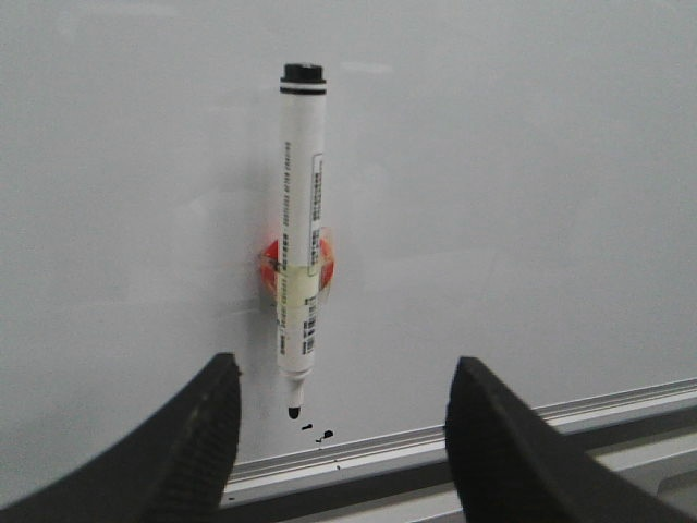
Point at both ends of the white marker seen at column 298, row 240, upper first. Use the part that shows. column 304, row 63 and column 292, row 417
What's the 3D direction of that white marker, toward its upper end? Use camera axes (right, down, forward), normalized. x=0.06, y=-0.93, z=-0.37
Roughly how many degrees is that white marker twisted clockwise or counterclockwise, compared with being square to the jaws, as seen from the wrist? clockwise by 1°
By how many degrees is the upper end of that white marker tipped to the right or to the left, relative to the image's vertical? to the right by 2°
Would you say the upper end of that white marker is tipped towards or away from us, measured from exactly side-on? towards us
